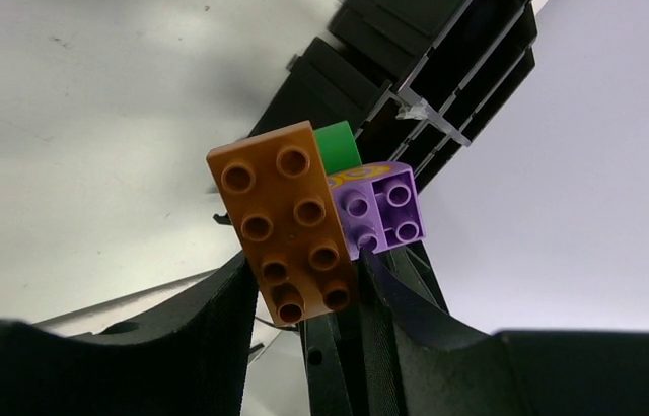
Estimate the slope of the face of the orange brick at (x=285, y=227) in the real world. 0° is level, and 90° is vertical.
52 degrees
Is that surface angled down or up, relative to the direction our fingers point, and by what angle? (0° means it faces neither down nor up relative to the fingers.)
30 degrees up
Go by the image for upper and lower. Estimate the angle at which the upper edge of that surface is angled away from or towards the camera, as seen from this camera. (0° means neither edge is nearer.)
24 degrees towards the camera
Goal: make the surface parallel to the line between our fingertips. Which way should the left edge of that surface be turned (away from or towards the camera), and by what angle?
turn it 8 degrees away from the camera
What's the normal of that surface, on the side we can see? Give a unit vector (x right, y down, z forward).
x=0.13, y=0.36, z=-0.92
